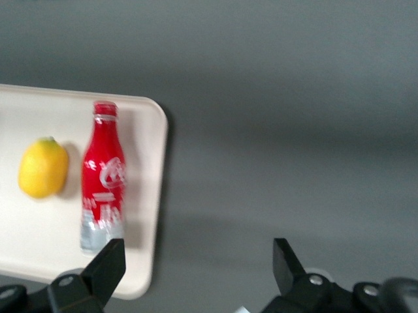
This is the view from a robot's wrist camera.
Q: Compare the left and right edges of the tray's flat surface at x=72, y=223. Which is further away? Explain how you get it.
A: Normal (right, down, forward): [-0.13, -0.03, -0.99]
Result: Left.
